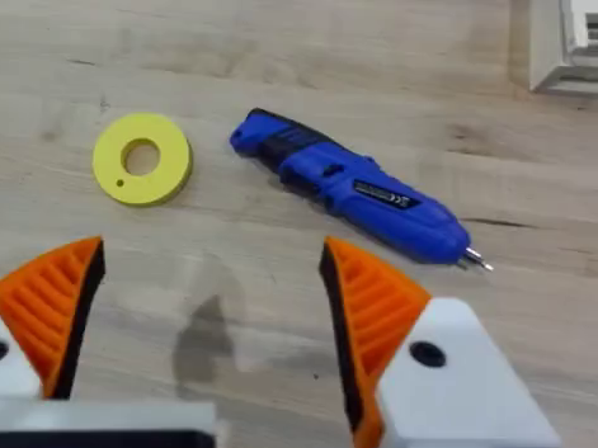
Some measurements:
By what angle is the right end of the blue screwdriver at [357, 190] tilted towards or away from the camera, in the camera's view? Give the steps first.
Ends: right [491, 270]; left [240, 120]
Axis, left to right (right, down, forward): (0.83, 0.55, -0.09)
Result: 2 degrees towards.
